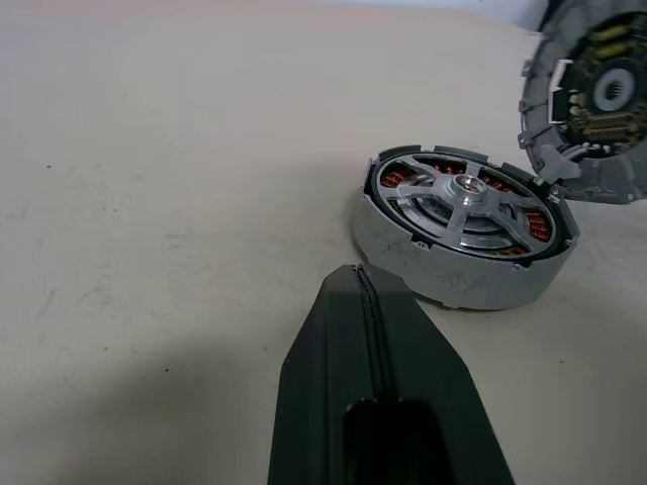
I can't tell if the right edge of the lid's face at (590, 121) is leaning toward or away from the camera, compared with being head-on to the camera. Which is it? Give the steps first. Normal (right, down, forward): [-0.85, 0.14, -0.51]
Result: toward
